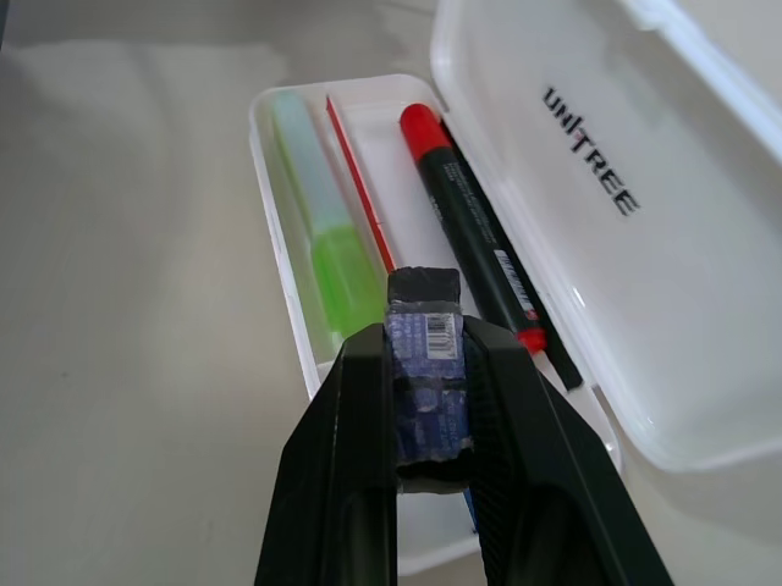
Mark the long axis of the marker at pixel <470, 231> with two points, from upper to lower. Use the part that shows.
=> <412, 104> and <527, 356>
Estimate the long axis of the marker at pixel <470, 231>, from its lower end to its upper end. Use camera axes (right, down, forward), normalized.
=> (-0.29, -0.85, 0.43)
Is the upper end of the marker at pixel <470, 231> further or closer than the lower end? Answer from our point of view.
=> further
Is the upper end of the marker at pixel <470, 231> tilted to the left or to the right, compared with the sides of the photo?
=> left
